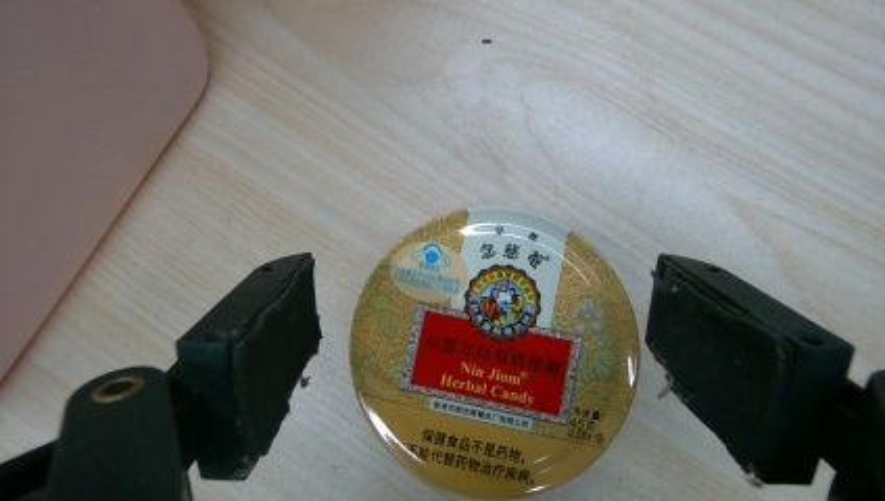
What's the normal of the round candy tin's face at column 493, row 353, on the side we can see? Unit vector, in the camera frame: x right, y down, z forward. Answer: [-0.07, -0.09, -0.99]
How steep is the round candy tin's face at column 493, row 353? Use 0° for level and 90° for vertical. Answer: 1°
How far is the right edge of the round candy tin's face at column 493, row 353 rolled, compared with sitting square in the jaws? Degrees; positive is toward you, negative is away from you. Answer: 4
